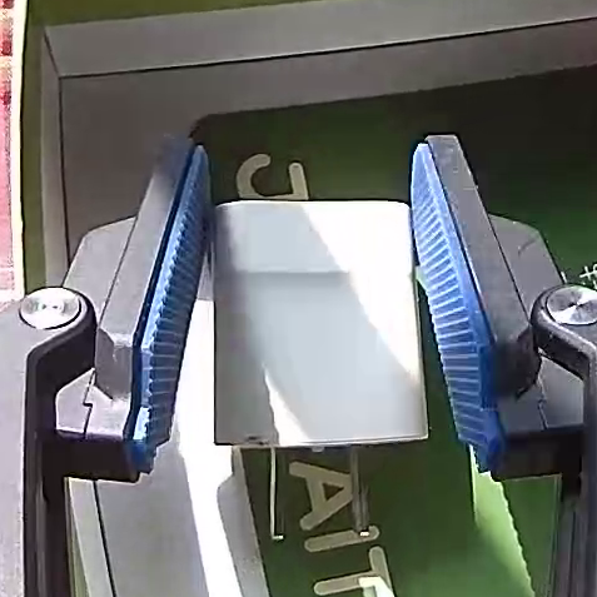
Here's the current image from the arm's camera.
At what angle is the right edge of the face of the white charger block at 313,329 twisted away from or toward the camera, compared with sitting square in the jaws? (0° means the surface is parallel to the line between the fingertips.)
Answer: Away from the camera by 3°.
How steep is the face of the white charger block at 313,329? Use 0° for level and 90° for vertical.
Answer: 4°.
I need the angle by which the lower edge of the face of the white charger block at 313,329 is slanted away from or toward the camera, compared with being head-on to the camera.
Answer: Toward the camera by 7°.
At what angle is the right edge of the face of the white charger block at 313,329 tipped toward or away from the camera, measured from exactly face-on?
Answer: Away from the camera by 5°.
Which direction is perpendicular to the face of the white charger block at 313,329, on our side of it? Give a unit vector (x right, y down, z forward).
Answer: [0.06, -0.16, -0.99]
